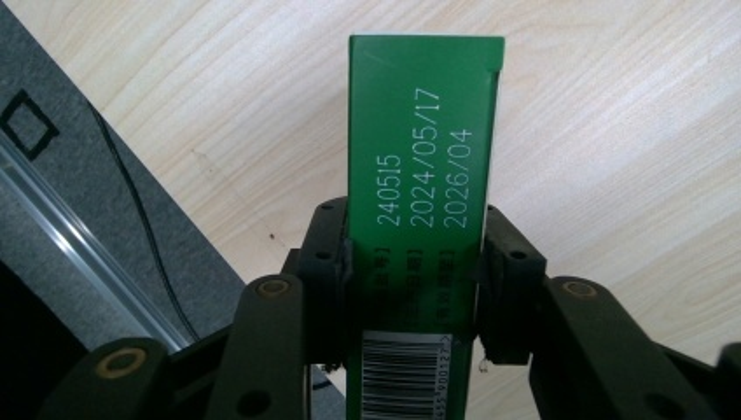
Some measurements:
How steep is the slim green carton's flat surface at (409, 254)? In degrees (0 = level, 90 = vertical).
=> 3 degrees
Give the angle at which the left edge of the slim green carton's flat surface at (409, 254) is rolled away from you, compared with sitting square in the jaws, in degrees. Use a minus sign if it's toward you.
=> 2
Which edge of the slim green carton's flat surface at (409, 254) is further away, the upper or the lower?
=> the lower edge
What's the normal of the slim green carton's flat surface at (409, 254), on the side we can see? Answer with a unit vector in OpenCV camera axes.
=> x=-0.04, y=0.20, z=-0.98
